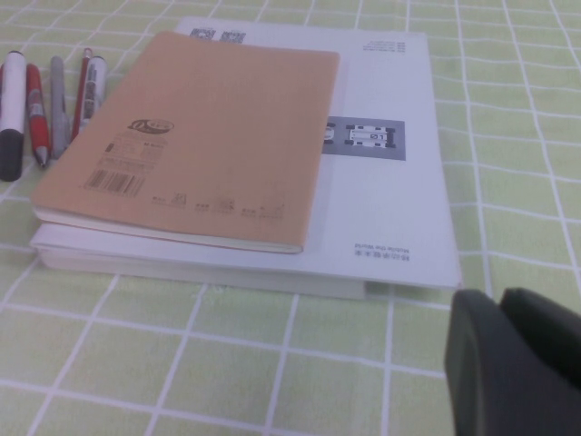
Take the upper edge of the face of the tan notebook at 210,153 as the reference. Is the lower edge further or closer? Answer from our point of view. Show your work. Normal (right, down, forward): x=0.06, y=-0.73, z=-0.68
Result: closer
